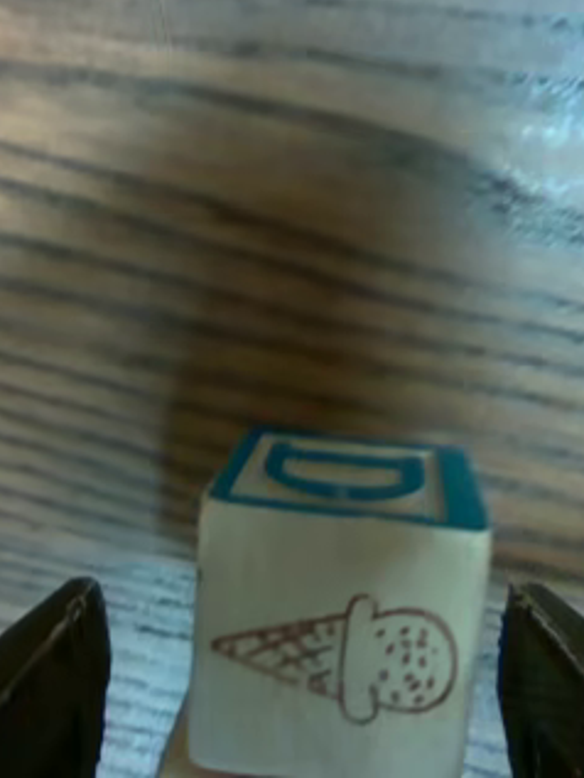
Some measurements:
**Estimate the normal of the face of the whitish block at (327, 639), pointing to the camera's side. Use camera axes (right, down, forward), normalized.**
x=-0.08, y=0.15, z=-0.99

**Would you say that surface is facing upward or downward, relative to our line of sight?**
down

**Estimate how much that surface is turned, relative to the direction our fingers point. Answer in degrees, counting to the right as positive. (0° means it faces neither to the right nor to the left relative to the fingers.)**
-4

